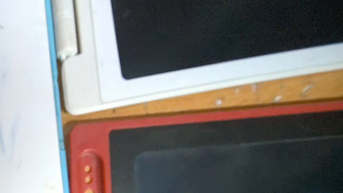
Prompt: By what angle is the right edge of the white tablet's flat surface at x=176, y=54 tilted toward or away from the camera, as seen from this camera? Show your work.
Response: Normal (right, down, forward): (0.49, -0.29, -0.82)
Result: 31 degrees away from the camera

